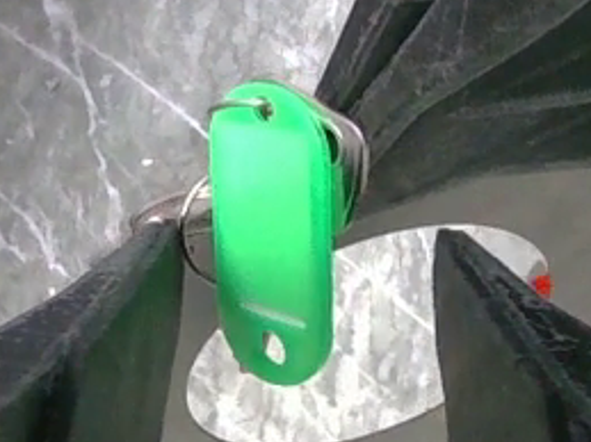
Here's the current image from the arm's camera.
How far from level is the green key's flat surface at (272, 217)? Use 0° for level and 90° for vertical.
50 deg
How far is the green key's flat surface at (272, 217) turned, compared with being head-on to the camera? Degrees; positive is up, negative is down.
-19
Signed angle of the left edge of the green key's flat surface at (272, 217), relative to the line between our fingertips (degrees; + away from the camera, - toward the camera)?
30
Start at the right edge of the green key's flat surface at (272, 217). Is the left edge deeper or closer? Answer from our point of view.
Deeper
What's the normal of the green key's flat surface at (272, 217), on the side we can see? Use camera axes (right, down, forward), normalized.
[-0.53, 0.27, -0.80]
